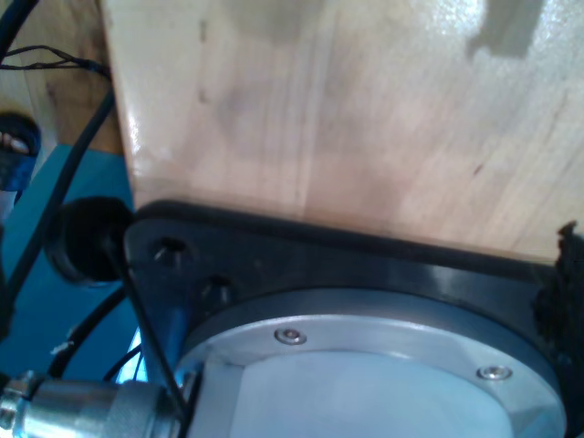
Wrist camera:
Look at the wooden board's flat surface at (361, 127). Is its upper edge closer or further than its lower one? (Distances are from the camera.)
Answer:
Closer
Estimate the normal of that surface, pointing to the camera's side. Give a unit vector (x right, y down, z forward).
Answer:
[-0.12, 0.73, -0.68]
